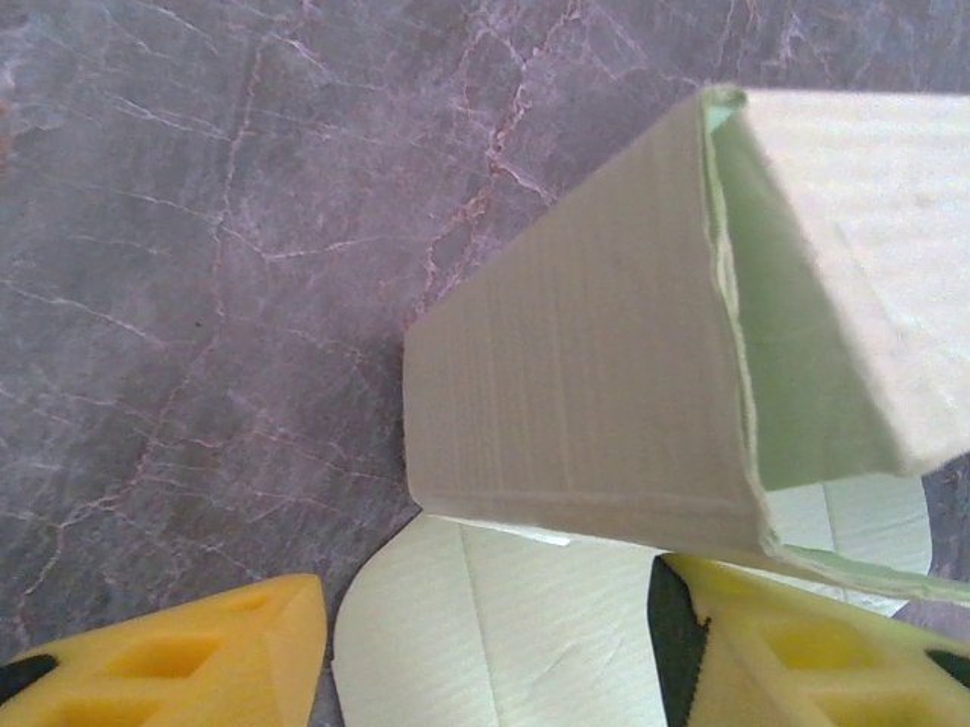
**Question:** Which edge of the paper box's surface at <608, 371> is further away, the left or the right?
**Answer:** The left edge

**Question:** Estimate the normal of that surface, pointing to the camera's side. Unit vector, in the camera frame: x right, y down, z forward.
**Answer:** (-0.90, 0.02, -0.43)

